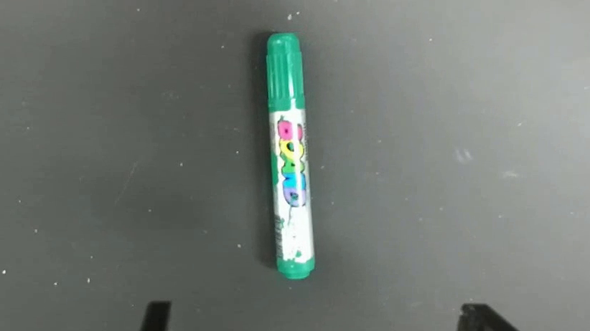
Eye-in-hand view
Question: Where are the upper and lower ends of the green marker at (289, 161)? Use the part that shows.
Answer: (280, 33) and (297, 279)

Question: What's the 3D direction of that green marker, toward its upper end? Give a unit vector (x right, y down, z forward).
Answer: (-0.07, -0.98, -0.18)

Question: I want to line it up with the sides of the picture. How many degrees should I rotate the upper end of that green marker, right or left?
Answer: Turn it right by 4°

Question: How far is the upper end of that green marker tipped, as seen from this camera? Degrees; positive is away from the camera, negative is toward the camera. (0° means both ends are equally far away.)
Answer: -10

